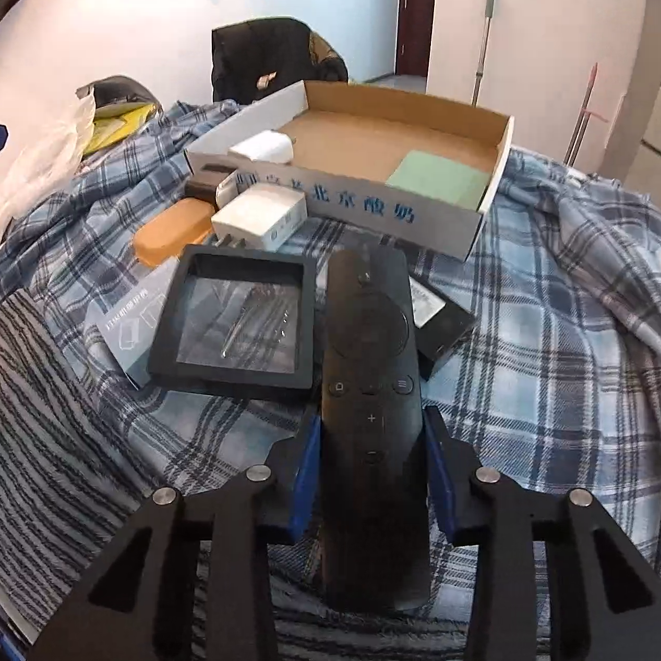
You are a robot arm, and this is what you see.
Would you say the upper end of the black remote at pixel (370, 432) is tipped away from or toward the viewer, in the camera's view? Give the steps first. Ends: upper (365, 247); lower (376, 612)
Axis, lower to upper (right, down, forward): (0.03, -0.89, 0.46)
Result: away from the viewer
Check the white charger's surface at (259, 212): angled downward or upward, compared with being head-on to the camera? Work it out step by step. Normal (right, down, forward): (-0.06, -0.53, -0.85)
Result: upward
